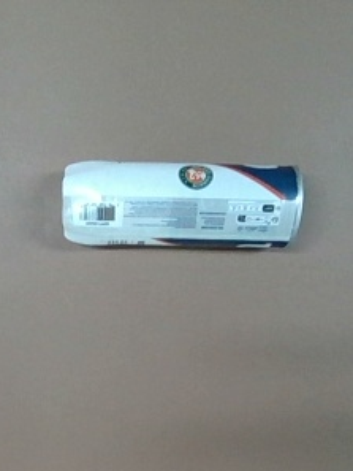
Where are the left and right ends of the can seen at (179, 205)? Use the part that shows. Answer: (62, 204) and (302, 207)
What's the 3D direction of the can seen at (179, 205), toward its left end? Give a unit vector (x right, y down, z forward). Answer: (-1.00, -0.03, -0.09)
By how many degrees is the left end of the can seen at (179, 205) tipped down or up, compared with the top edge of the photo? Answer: Up by 1 degree.
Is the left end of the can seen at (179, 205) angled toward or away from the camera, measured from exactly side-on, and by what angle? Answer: Toward the camera by 5 degrees.
